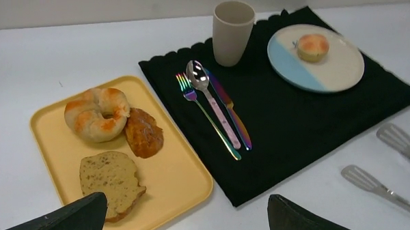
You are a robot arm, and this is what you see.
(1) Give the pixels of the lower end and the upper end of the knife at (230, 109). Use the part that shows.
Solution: (252, 148) and (207, 68)
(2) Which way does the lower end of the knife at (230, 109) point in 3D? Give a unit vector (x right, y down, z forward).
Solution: [0.37, 0.73, -0.58]
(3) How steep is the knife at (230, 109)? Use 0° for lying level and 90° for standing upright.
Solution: 1°.
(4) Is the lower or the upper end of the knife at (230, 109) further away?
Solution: Upper.
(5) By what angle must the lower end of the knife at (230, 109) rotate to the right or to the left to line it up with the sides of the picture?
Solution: Turn it 29° left.
